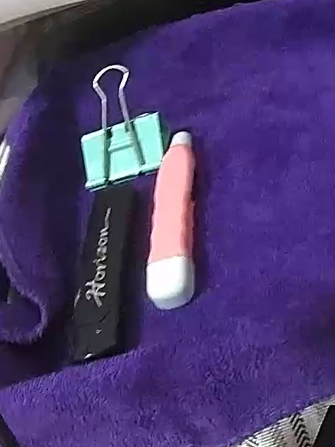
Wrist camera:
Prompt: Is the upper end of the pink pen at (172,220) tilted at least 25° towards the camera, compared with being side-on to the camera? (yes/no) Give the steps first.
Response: Ends: upper (181,131); lower (169,309)
Axis, lower to upper (right, down, forward): x=0.04, y=-0.75, z=0.66
Result: no

